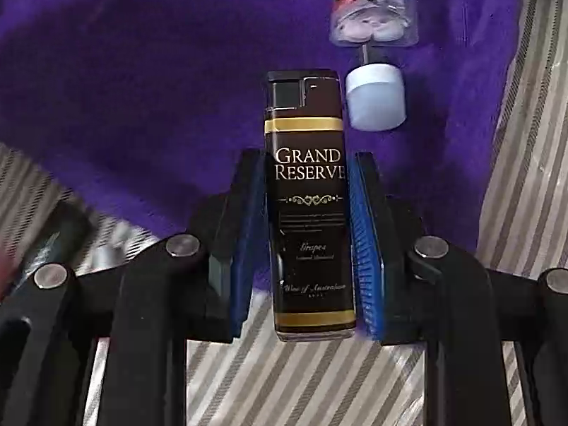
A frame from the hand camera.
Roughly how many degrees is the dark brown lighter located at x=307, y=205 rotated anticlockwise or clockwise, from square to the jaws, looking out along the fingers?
4° anticlockwise.
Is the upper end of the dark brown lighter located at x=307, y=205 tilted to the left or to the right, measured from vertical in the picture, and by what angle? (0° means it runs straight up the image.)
3° to the left.
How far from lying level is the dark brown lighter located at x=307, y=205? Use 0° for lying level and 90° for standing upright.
0°.
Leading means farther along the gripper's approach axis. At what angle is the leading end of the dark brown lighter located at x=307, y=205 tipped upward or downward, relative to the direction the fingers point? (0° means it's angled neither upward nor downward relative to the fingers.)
48° upward.
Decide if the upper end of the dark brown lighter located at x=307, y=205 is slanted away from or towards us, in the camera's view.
Away from us.
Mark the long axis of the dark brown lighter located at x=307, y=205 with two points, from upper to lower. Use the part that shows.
x=300, y=69 and x=315, y=340
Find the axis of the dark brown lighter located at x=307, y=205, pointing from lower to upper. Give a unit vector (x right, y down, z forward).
x=-0.04, y=-0.99, z=0.11
